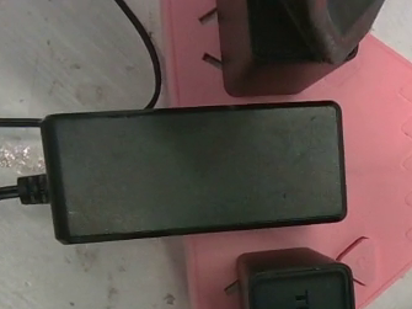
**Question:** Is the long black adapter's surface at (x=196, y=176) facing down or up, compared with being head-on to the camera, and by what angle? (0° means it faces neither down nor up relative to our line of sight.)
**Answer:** 3 degrees up

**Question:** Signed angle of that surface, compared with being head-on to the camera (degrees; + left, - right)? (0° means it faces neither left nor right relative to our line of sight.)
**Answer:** 0

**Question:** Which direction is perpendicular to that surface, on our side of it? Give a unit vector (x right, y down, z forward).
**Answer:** [0.02, -0.10, -1.00]

